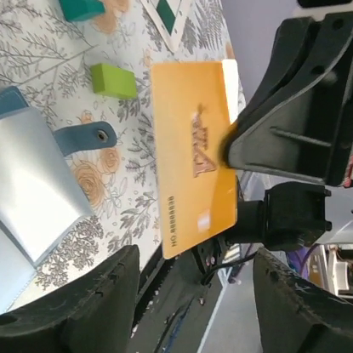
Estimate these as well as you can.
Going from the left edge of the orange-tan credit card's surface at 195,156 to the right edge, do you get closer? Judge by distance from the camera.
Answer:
no
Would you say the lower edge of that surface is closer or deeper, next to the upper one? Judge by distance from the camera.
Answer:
deeper
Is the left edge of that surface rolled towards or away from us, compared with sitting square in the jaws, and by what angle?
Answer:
49 deg towards
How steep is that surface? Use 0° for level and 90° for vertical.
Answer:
22 deg
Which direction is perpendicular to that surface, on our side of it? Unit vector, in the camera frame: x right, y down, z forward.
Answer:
x=0.71, y=0.17, z=-0.68
